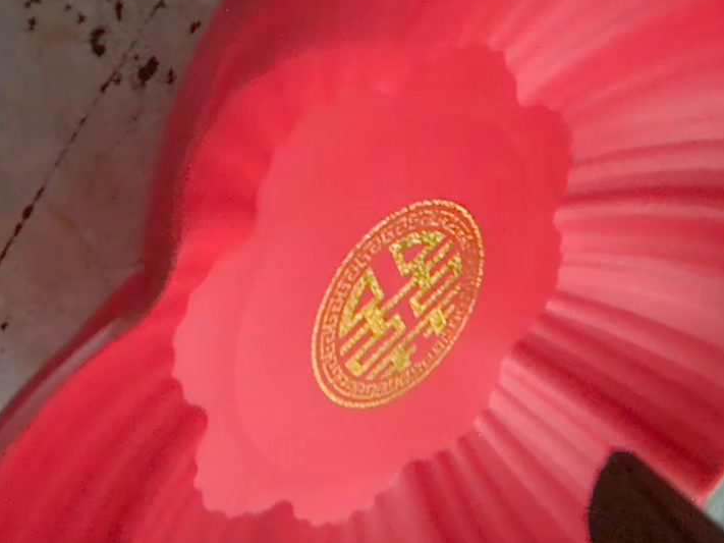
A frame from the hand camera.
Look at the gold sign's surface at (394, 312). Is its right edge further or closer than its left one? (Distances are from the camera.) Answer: further
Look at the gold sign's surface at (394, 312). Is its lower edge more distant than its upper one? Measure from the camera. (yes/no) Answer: yes
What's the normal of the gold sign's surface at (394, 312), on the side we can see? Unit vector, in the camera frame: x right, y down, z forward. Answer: [0.61, 0.50, -0.62]
